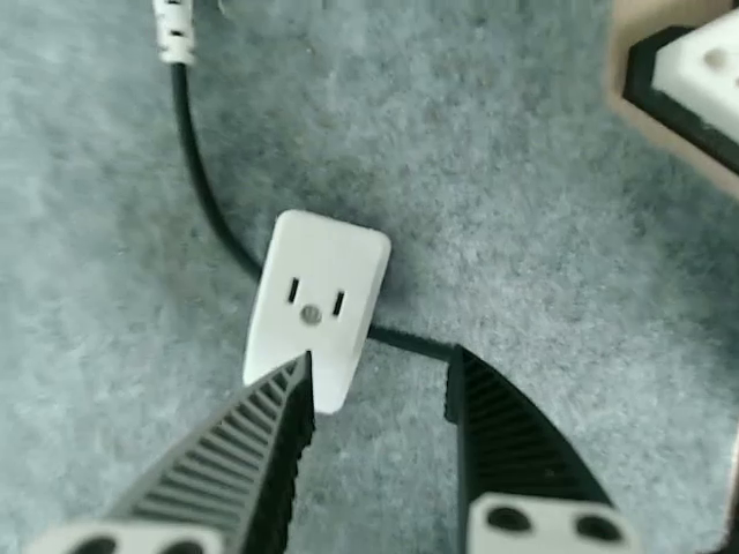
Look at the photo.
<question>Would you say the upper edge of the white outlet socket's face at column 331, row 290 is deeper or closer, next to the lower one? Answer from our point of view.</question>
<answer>Closer</answer>
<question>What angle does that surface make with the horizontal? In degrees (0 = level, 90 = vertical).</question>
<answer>5°</answer>
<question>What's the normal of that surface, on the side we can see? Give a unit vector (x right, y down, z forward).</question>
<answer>x=-0.06, y=0.12, z=-0.99</answer>
